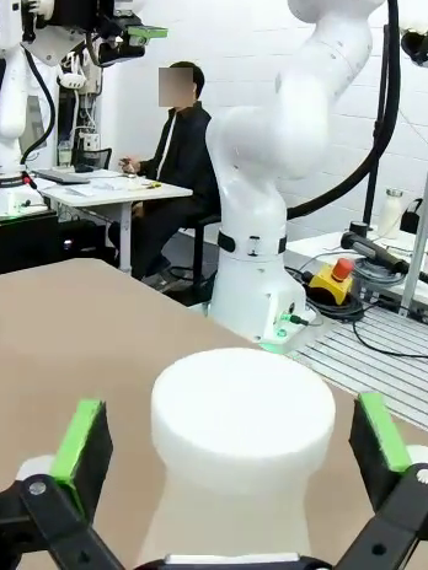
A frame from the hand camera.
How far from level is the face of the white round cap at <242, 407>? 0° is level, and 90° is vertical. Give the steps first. Normal (right, down, forward): (0.00, -0.92, -0.39)
Up: (0.06, -0.93, -0.36)
Result: 3°
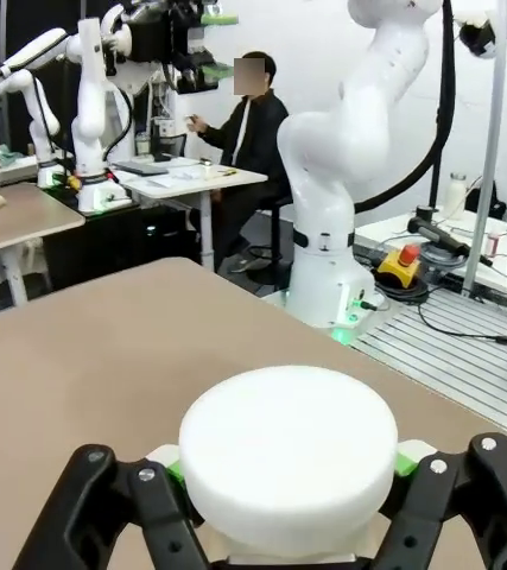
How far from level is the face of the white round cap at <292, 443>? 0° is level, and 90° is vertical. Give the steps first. Normal (right, down, forward): (-0.09, -0.89, -0.45)
Up: (-0.02, -0.90, -0.44)
Result: 4°
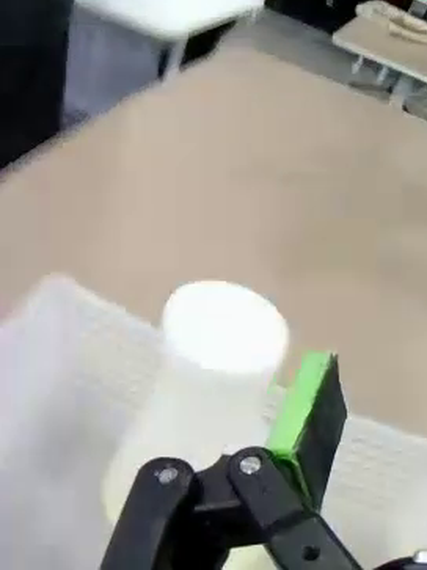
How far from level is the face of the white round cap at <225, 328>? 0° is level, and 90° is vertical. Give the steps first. Normal (right, down, forward): (0.20, -0.76, -0.62)
Up: (0.20, -0.74, -0.64)
Result: 1°
